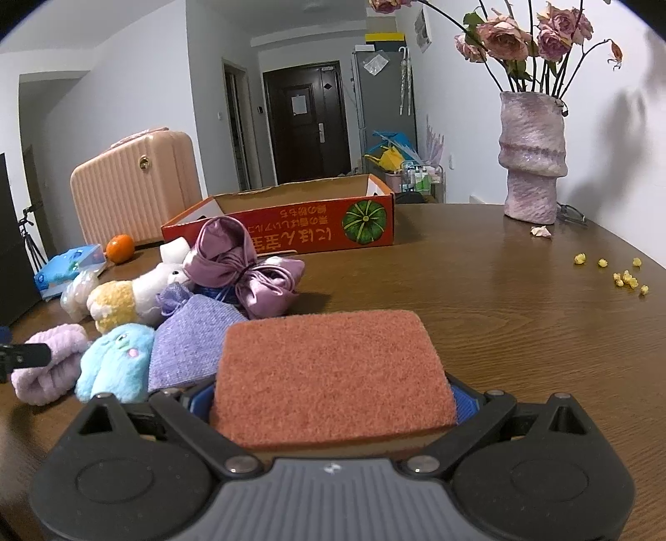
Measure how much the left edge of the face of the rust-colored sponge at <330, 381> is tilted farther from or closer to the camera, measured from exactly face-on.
Closer to the camera by 1 degree
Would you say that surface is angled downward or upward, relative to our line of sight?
Upward
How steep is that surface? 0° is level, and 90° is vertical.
11 degrees
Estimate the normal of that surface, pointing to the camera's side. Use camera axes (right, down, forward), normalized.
x=0.02, y=-0.83, z=-0.55
